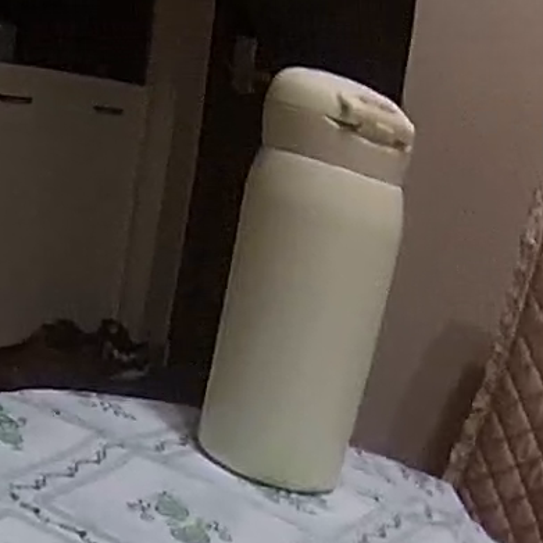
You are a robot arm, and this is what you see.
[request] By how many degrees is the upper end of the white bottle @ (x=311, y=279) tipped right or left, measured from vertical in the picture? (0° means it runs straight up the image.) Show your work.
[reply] Ends: upper (x=339, y=76); lower (x=269, y=484)
Result: 10° right.
